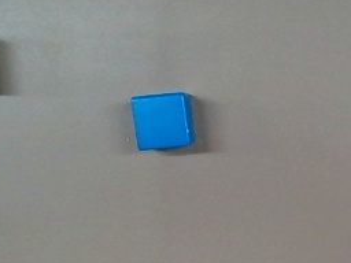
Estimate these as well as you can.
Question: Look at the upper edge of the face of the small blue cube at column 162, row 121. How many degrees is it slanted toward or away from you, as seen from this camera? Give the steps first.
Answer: Normal (right, down, forward): x=-0.17, y=0.05, z=-0.98
Result: Toward by 2°

